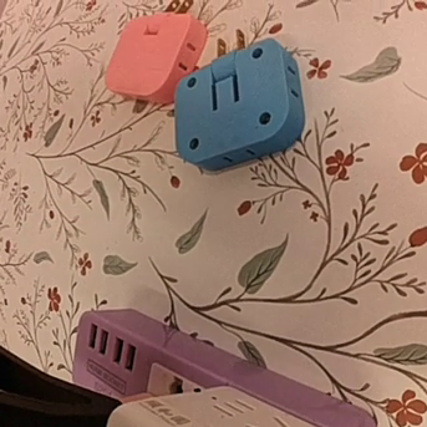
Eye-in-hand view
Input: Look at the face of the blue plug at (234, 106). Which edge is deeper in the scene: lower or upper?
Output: The upper edge
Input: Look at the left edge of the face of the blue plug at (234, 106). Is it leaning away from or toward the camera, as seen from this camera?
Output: Away from the camera
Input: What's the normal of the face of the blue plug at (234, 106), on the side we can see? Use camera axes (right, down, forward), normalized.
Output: x=-0.62, y=-0.16, z=-0.77
